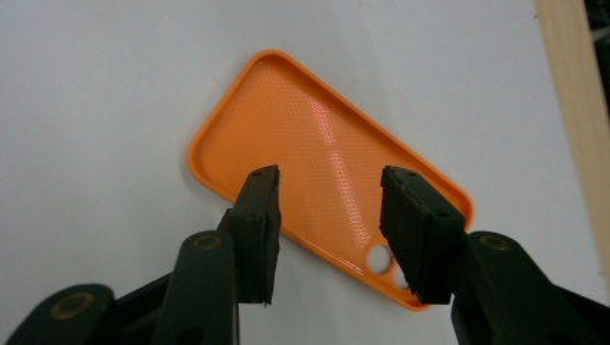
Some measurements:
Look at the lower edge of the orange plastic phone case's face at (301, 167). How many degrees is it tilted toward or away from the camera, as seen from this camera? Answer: toward by 3 degrees
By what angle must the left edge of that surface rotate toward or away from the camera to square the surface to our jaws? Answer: turn it away from the camera by 18 degrees
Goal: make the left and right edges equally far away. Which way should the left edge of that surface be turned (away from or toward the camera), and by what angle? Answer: turn it away from the camera by 17 degrees
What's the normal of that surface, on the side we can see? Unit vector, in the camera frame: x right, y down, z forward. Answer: (0.31, -0.03, -0.95)
